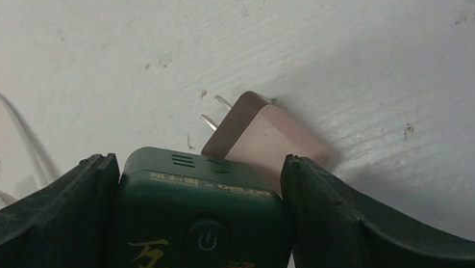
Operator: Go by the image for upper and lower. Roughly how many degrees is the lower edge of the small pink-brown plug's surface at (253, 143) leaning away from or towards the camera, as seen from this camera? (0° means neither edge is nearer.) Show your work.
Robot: Normal (right, down, forward): [-0.46, -0.12, -0.88]
Result: 6° towards the camera
